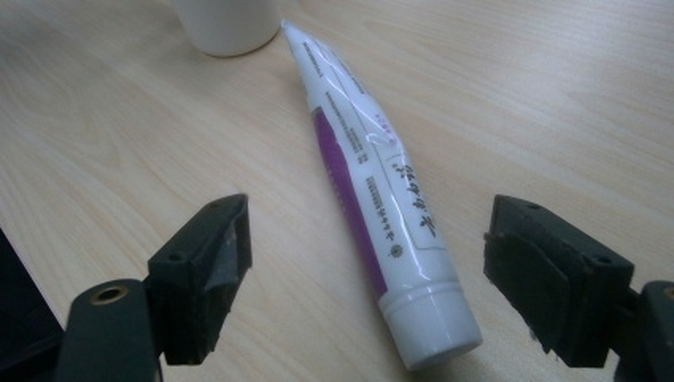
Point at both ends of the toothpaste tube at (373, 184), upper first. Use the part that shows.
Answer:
(298, 14) and (450, 358)
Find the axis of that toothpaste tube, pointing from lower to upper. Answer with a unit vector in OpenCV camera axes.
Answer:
(-0.29, -0.79, 0.54)
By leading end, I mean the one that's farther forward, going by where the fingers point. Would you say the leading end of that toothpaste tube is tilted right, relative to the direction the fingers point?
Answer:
no
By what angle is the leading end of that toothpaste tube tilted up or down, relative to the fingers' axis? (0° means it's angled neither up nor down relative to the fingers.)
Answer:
38 degrees up
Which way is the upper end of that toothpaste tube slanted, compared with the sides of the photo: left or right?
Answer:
left
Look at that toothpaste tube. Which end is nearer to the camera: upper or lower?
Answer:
the lower end
